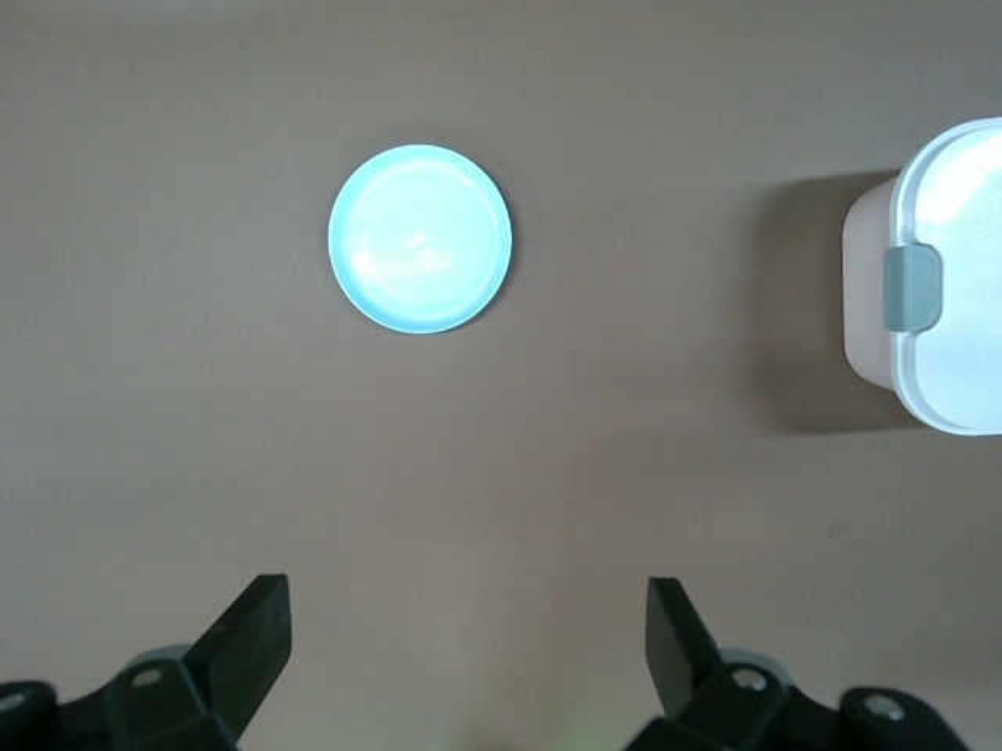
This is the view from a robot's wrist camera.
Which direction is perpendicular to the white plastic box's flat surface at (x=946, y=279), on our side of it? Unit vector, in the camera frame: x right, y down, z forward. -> [0.00, 0.12, -0.99]
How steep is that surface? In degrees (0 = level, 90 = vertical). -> 3 degrees
